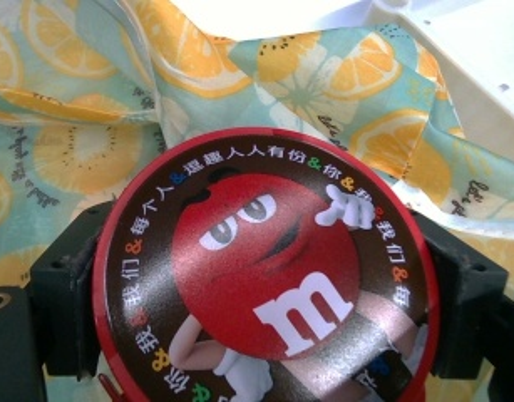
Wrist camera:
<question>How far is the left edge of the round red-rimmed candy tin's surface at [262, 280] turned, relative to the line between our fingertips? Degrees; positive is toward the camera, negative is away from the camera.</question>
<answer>3</answer>
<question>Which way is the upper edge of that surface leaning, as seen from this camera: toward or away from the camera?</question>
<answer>Away from the camera</answer>
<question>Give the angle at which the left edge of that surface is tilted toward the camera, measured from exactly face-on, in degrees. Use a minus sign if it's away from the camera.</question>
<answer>10</answer>
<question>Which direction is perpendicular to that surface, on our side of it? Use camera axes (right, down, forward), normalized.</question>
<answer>(0.15, -0.34, -0.93)</answer>
